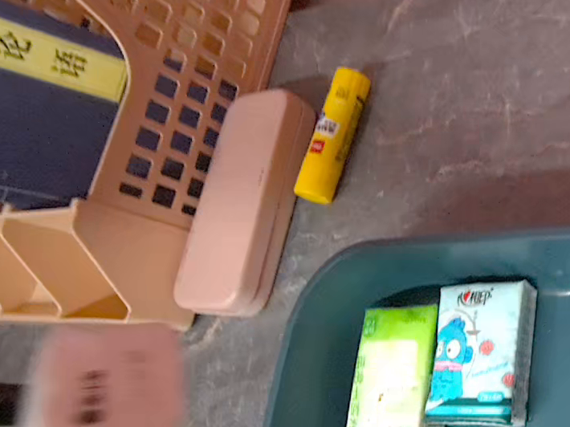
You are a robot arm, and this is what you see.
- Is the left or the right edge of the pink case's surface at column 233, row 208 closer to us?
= The right edge.
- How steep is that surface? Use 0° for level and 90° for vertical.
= 1°.
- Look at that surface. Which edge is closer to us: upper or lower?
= The lower edge.
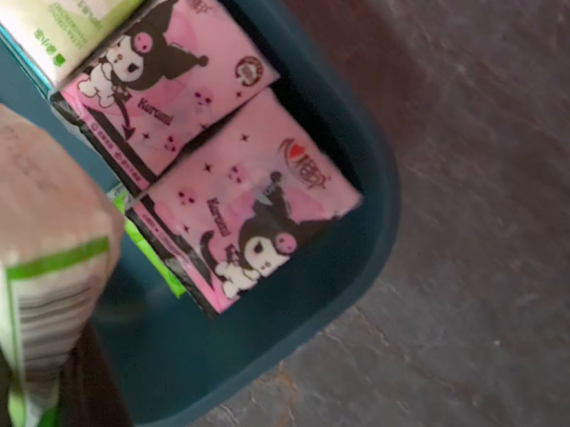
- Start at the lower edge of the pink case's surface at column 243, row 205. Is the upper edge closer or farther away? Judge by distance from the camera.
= Closer.
